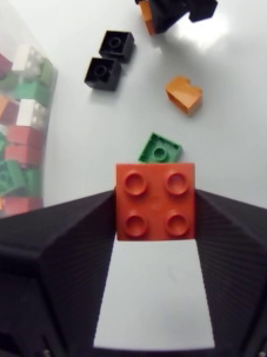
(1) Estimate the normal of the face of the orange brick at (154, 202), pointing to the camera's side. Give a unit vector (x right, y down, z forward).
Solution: x=-0.08, y=0.02, z=-1.00
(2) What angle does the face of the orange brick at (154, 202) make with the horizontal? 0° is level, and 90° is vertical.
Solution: 11°
